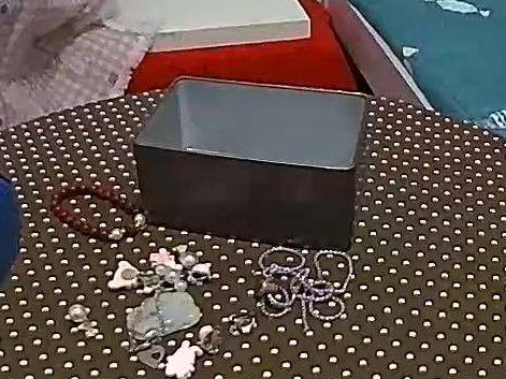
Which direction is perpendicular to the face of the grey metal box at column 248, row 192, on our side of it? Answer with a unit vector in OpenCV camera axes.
x=-0.24, y=0.59, z=-0.77
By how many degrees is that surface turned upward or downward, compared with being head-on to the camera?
Downward by 38 deg.
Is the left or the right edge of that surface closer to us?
The right edge.
